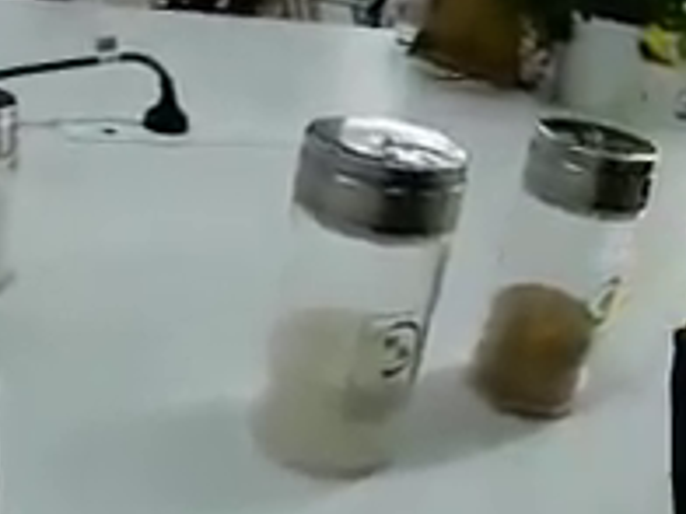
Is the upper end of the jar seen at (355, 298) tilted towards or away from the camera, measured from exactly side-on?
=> Towards the camera
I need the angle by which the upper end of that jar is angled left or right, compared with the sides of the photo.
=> Right by 13 degrees
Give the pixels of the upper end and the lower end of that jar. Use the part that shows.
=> (395, 121) and (312, 472)
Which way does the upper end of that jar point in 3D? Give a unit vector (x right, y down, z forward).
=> (0.20, -0.90, -0.40)
